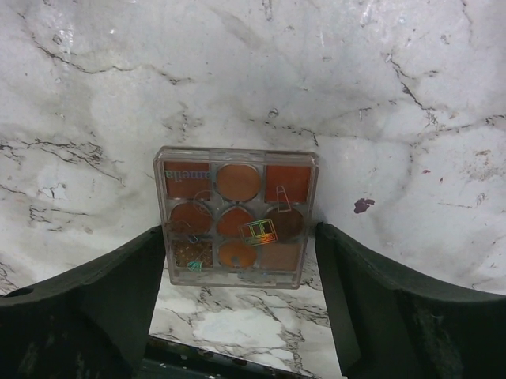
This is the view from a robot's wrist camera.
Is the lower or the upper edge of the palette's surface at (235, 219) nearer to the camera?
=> upper
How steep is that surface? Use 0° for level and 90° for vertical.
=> 3 deg
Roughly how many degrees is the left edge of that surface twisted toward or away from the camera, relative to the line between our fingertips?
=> toward by 1 deg
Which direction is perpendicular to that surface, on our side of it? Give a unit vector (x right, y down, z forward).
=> x=0.01, y=0.48, z=-0.88
